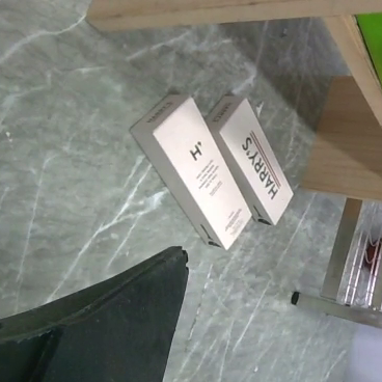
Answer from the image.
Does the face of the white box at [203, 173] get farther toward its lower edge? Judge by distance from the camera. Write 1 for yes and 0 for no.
1
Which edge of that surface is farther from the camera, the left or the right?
The right edge
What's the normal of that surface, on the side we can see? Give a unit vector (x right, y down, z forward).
x=0.68, y=0.15, z=-0.71
